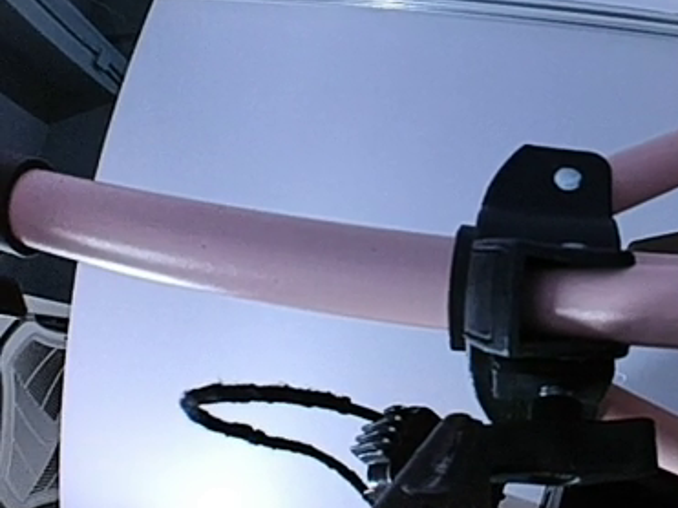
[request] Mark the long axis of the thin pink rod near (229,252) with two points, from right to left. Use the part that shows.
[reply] (449,287) and (11,200)
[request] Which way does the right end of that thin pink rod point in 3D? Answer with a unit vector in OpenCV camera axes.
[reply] (0.96, 0.13, -0.27)
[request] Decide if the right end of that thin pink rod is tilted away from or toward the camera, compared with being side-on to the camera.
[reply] toward
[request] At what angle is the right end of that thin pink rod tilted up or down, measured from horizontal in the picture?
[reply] 11° down
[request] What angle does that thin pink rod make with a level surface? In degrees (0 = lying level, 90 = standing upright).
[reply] 89°
